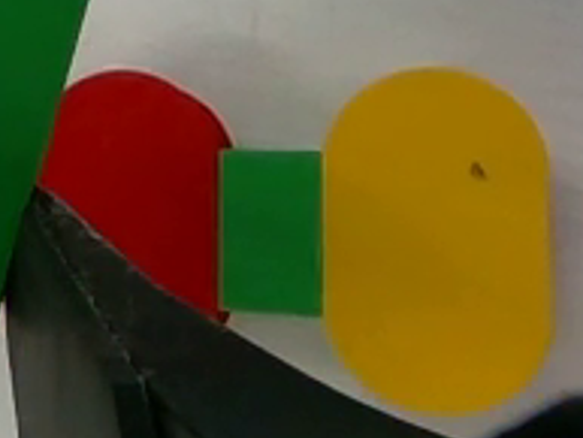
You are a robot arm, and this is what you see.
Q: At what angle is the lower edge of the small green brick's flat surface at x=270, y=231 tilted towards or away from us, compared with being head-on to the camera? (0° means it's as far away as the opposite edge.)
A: 1° away from us
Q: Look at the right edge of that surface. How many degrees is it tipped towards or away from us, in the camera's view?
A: 5° towards us
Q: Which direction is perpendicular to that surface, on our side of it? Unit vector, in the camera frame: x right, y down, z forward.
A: [-0.07, 0.00, -1.00]
